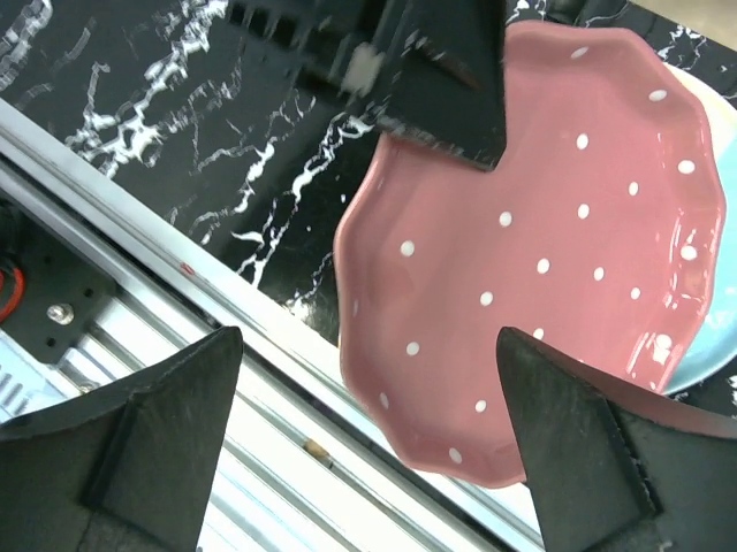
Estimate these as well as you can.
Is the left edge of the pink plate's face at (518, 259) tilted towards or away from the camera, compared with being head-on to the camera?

Towards the camera

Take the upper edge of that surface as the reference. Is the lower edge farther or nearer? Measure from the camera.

Farther

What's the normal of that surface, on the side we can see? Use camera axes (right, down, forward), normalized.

[0.35, 0.21, -0.91]

